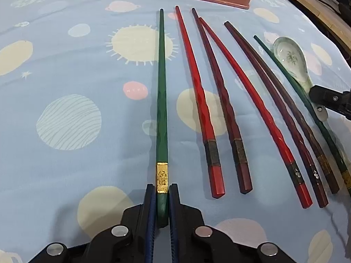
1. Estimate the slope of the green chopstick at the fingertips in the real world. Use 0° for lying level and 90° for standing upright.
1 degree
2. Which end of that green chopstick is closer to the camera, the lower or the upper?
lower
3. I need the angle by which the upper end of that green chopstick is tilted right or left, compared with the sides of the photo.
0 degrees
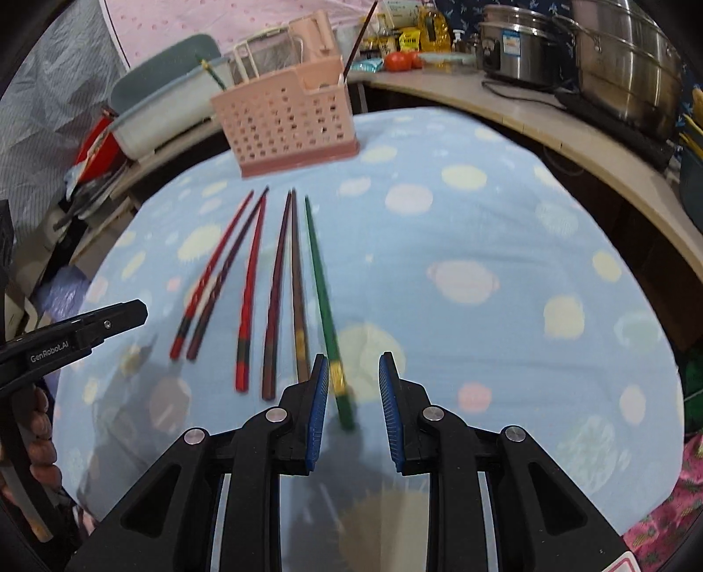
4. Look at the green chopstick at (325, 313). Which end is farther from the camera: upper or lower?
upper
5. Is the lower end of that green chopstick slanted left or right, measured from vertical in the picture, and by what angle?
10 degrees right
